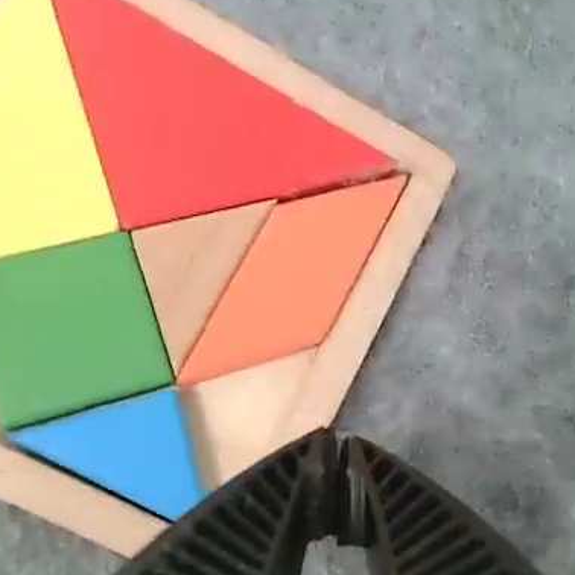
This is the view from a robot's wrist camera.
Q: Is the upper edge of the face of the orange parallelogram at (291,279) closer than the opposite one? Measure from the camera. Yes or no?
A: No.
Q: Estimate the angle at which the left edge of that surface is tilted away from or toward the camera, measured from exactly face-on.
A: Toward the camera by 7 degrees.
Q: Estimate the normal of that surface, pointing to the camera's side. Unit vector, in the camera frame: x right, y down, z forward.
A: (0.12, -0.24, -0.96)
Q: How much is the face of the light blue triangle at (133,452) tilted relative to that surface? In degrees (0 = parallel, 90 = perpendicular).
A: 2 degrees.
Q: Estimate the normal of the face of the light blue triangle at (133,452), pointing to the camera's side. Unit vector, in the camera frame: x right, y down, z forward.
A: (0.11, -0.21, -0.97)
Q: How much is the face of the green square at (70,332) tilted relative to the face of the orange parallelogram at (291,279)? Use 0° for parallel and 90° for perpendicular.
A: 4 degrees.
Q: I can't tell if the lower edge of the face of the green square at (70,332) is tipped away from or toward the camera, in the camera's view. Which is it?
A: Toward the camera.
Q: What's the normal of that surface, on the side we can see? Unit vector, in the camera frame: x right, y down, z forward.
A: (0.06, -0.22, -0.97)
